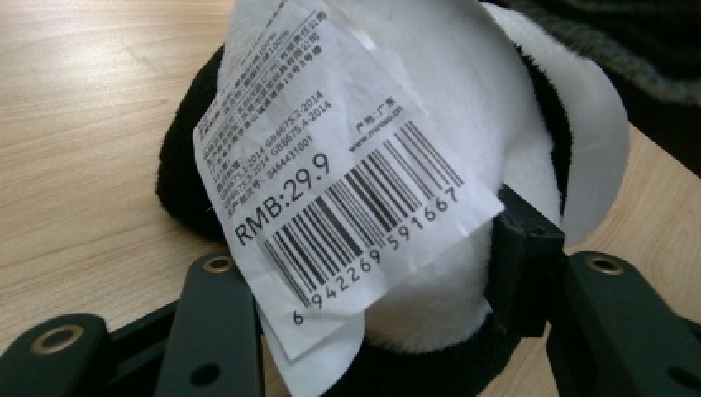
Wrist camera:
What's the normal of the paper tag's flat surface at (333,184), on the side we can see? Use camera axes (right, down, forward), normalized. x=-0.34, y=0.03, z=-0.94
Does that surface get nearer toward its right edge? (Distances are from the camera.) Yes
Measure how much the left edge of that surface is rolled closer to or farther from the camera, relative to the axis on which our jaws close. Farther by 20 degrees
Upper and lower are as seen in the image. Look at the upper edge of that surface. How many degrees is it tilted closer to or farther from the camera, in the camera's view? 0 degrees
